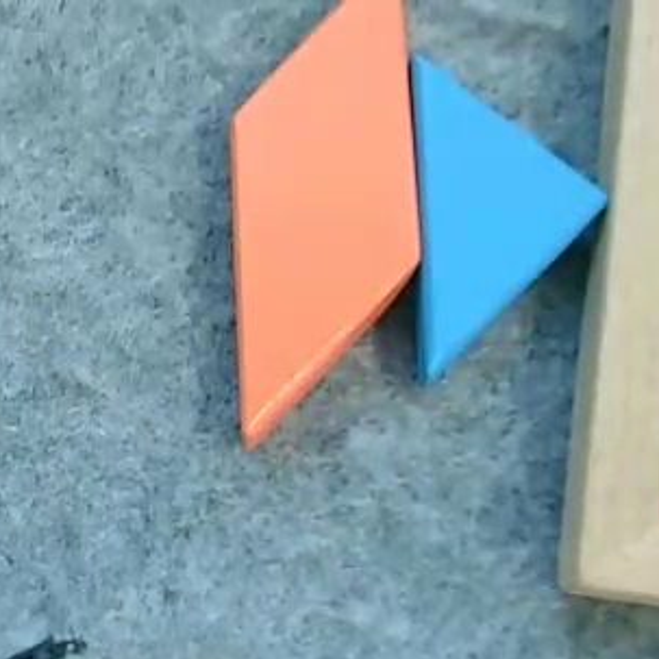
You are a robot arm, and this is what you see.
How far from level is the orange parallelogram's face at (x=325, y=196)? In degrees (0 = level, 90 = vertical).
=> 4°
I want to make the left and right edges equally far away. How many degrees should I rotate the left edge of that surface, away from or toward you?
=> turn it 1° toward me
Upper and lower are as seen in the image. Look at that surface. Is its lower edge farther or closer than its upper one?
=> closer
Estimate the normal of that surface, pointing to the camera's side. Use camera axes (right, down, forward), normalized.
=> (0.00, -0.36, -0.93)
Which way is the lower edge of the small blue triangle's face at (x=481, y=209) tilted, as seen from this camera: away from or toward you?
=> toward
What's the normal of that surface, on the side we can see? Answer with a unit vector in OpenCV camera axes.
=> (0.06, -0.35, -0.94)
